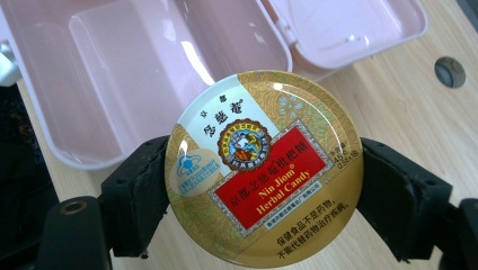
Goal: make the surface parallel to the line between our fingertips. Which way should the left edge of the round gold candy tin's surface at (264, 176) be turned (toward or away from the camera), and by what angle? Turn it 1° away from the camera.
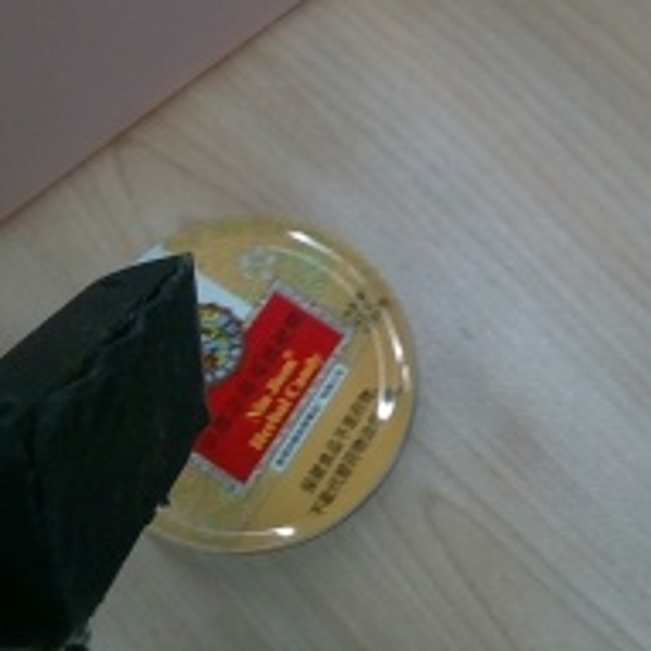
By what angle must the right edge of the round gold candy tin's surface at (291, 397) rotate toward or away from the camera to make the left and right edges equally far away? Turn it 7° away from the camera.
